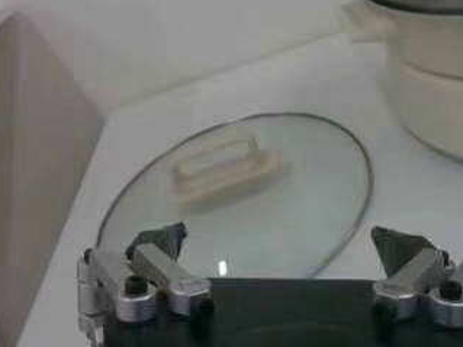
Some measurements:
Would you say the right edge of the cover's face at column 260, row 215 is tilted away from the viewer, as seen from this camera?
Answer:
no
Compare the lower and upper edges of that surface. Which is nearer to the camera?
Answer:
the lower edge
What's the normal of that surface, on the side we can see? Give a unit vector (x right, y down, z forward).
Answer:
x=-0.33, y=-0.74, z=-0.59
